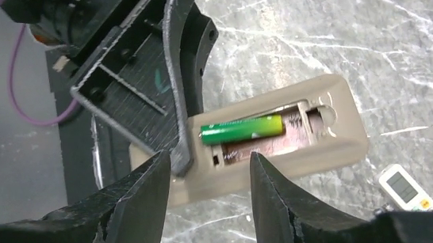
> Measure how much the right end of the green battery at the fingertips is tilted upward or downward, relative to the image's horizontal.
8 degrees upward
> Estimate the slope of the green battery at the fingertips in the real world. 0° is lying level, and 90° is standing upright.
7 degrees
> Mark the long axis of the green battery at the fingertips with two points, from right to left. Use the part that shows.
x=284, y=124 and x=200, y=135
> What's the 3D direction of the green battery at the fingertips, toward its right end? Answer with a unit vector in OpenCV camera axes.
(0.97, -0.14, -0.19)
